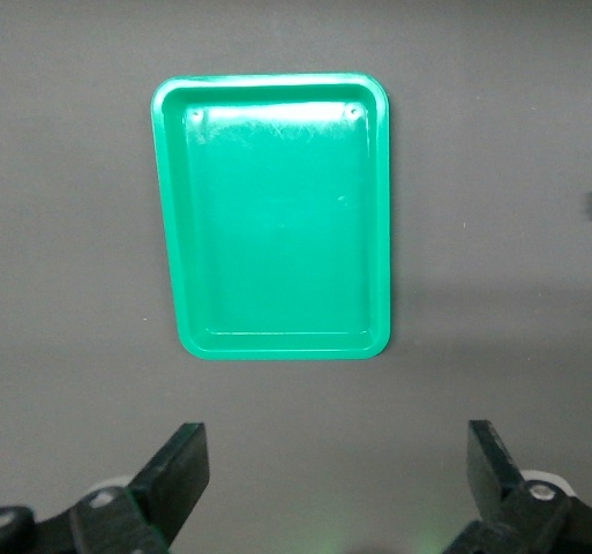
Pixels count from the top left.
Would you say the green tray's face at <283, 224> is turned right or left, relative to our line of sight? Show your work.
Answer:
Normal (right, down, forward): (-0.18, 0.24, -0.96)
Result: Left.
